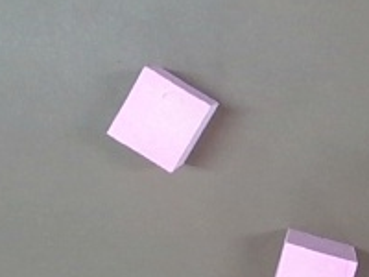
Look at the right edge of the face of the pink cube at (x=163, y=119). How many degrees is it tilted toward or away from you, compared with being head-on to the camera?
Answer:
11 degrees toward
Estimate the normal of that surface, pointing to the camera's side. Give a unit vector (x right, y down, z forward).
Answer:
[-0.17, 0.08, -0.98]
